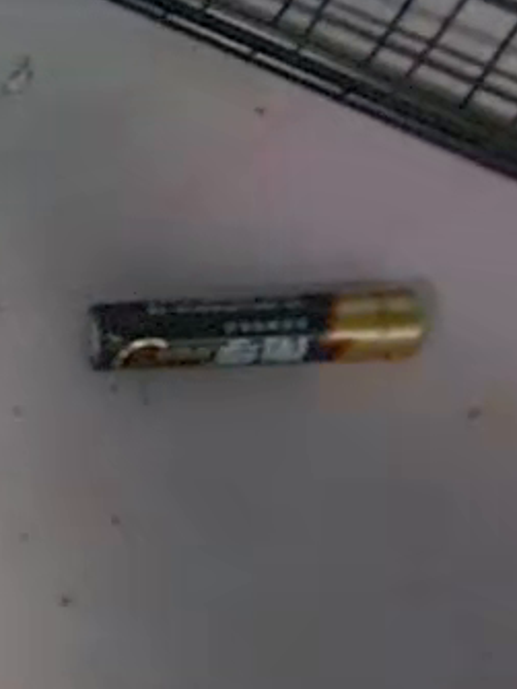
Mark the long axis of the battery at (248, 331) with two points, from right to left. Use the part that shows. (426, 321) and (88, 341)
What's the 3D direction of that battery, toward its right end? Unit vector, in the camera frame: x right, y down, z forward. (0.95, -0.06, 0.29)
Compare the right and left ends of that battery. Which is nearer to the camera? Left
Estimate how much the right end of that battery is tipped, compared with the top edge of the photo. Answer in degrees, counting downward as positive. -3
